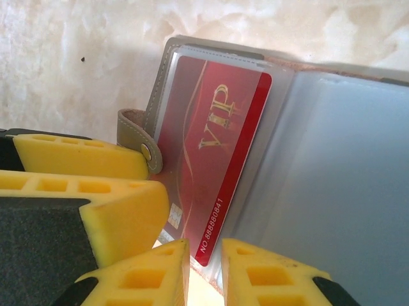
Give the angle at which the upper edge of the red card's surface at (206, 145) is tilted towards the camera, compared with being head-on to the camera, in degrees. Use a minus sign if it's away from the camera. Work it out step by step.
Normal (right, down, forward): x=-0.61, y=-0.03, z=-0.79
Result: -4
